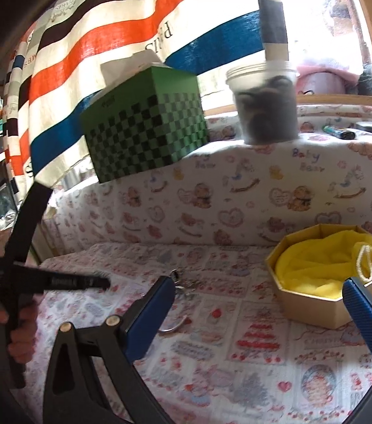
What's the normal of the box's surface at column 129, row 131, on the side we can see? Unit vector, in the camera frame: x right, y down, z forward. x=-0.42, y=0.53, z=-0.74
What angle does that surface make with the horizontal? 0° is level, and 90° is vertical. 86°
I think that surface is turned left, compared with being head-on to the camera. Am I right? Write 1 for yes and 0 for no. 1
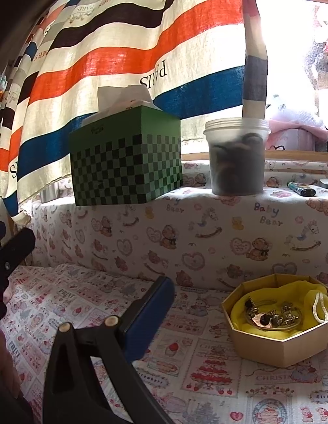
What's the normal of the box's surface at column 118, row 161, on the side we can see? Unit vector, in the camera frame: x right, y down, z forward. x=-0.45, y=0.30, z=-0.84
